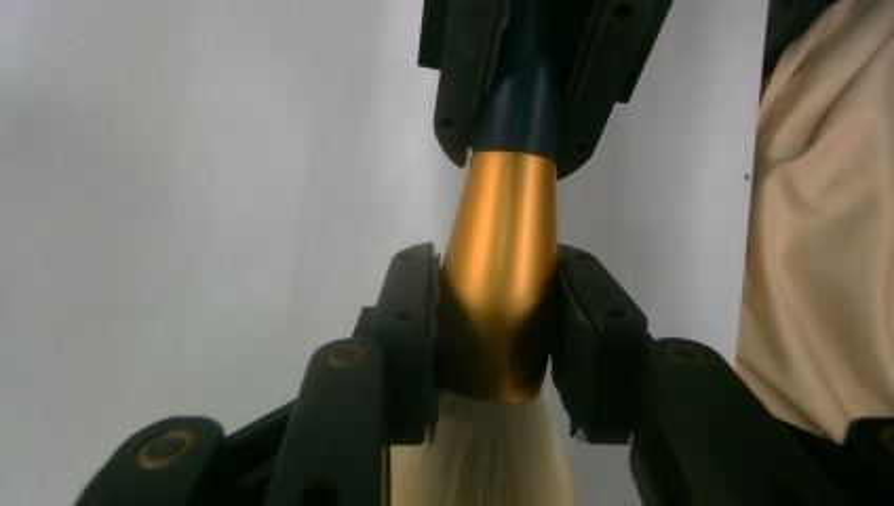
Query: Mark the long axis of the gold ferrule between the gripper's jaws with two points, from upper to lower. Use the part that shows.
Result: 513,153 and 486,399
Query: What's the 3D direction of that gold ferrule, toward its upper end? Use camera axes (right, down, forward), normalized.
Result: (0.12, -0.99, 0.06)
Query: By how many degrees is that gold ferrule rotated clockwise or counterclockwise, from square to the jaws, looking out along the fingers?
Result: 7° CW.
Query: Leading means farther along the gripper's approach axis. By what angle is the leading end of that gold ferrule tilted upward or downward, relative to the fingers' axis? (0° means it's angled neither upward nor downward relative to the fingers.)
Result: 68° up.
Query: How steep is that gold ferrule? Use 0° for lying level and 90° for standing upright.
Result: 3°.
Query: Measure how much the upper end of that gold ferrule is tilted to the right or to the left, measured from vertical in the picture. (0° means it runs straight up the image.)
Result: 6° right.
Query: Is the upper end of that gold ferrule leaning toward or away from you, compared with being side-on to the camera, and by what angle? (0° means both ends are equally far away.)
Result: 1° away.
